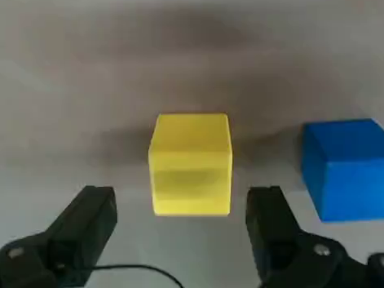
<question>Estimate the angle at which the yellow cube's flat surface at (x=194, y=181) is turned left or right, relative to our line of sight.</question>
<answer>Left by 3°.</answer>
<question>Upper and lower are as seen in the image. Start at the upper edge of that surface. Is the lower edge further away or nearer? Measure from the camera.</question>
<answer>Further away.</answer>
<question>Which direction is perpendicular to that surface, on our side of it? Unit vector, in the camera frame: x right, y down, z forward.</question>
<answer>x=-0.05, y=0.54, z=-0.84</answer>
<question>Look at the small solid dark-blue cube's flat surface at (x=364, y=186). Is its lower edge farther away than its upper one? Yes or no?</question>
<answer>Yes.</answer>
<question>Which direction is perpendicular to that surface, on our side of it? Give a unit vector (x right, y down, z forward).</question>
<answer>x=-0.07, y=0.52, z=-0.85</answer>
